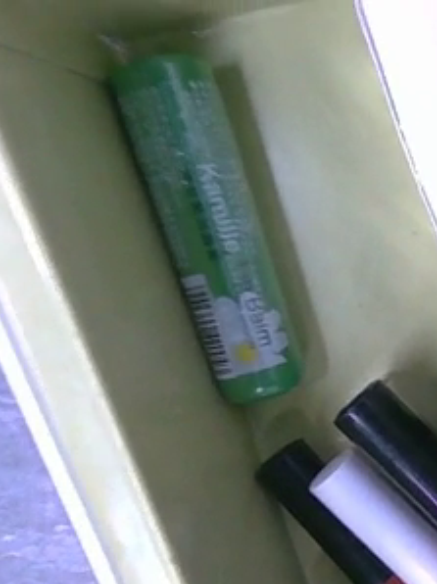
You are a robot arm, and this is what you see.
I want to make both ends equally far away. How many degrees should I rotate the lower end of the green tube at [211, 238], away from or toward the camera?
Turn it 3 degrees away from the camera.
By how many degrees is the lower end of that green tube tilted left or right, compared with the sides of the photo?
18 degrees right.
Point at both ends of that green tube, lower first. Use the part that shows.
[263, 398] and [151, 56]
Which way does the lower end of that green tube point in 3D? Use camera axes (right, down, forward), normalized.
(0.27, 0.96, 0.00)
